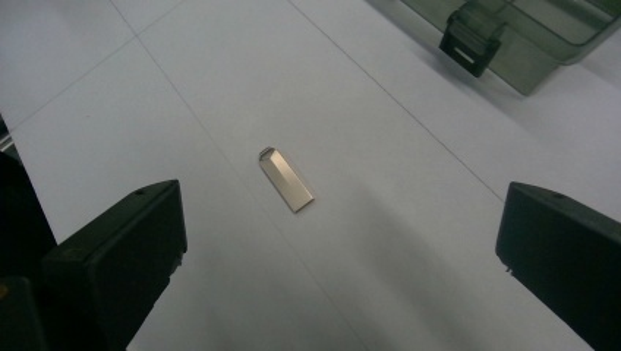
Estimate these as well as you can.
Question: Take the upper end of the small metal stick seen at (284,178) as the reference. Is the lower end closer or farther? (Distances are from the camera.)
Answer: Closer

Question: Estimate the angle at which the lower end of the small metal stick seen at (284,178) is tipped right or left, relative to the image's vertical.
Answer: Right by 36°

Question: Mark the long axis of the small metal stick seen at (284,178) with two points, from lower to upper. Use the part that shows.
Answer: (304,206) and (263,150)

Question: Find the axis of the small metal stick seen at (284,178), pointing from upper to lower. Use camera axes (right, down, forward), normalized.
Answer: (0.58, 0.75, -0.33)

